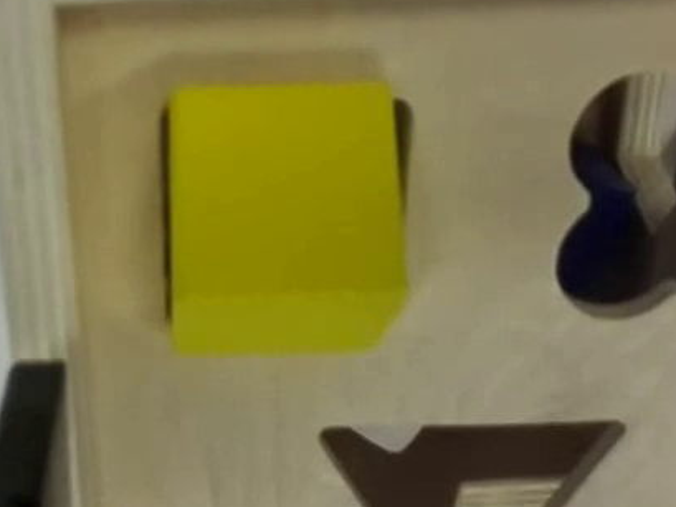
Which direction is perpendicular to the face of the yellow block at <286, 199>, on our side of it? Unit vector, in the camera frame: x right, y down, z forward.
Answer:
(0.08, -0.15, -0.99)
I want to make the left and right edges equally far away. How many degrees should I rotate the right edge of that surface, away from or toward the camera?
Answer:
Turn it toward the camera by 2 degrees
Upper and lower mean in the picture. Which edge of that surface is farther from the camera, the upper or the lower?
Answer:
Upper
